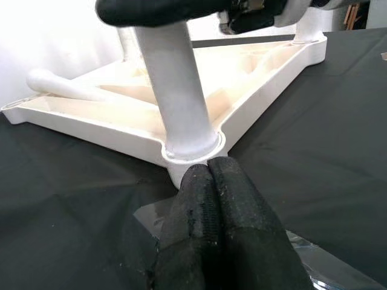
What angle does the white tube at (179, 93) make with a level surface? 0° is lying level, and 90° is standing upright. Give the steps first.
Ends: lower (196, 158); upper (160, 20)
Axis, upper to lower (right, down, forward): x=0.22, y=0.87, z=0.45
Up: x=-0.23, y=-0.83, z=-0.50
Result: 86°
